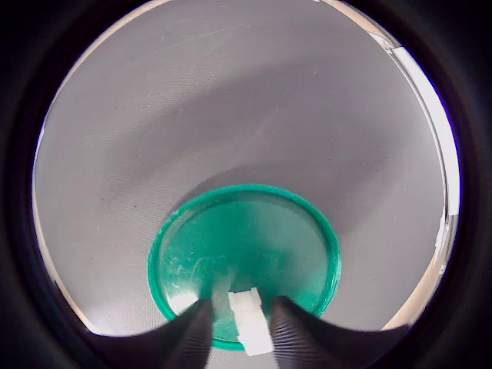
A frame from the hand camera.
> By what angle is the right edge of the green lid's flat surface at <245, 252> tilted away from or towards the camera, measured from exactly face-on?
7° away from the camera
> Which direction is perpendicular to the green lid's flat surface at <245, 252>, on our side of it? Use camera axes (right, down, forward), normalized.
[0.12, 0.00, -0.99]
